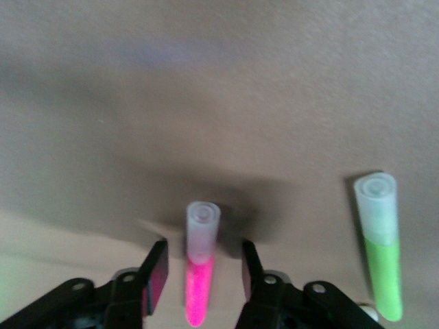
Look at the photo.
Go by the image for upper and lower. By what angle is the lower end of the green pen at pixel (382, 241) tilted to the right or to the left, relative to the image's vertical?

To the right by 6 degrees.

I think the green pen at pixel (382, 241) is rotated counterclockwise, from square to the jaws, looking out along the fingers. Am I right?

Yes.

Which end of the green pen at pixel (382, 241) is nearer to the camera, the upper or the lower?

The upper end.

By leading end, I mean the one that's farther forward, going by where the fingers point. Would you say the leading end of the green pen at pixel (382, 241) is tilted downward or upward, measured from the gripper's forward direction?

Downward.

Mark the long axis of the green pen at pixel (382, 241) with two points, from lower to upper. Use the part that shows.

(390, 320) and (375, 173)

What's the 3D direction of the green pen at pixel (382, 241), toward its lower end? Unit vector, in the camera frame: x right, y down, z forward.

x=0.39, y=0.76, z=0.52

